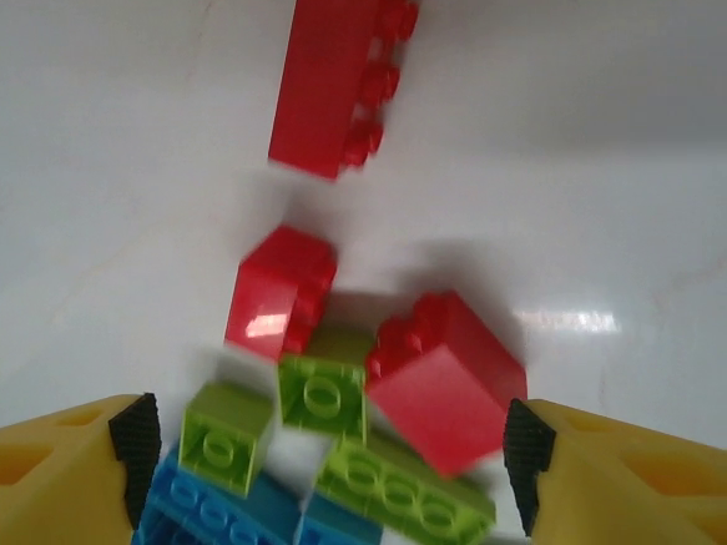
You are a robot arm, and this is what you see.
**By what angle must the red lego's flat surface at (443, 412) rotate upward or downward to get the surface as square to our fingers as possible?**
Turn it downward by 4°

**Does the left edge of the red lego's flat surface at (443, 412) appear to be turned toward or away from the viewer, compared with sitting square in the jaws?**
Away from the viewer

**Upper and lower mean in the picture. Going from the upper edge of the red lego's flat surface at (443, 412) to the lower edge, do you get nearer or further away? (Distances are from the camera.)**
Further away

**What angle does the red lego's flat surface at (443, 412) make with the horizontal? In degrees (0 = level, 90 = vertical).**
1°

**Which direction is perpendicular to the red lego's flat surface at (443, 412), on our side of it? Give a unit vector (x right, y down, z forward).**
[-0.23, 0.42, -0.88]

